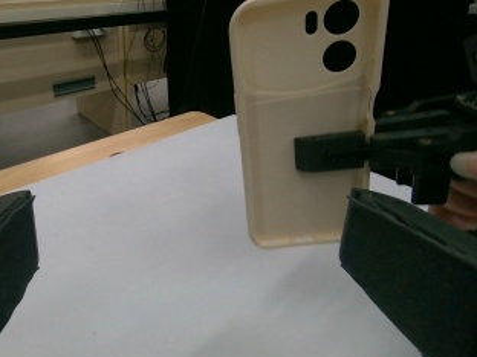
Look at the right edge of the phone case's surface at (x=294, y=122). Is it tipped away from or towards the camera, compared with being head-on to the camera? Away from the camera
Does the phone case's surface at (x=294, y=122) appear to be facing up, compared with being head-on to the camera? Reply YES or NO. NO
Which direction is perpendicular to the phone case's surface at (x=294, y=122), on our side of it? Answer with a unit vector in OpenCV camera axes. (0.09, 0.42, -0.90)
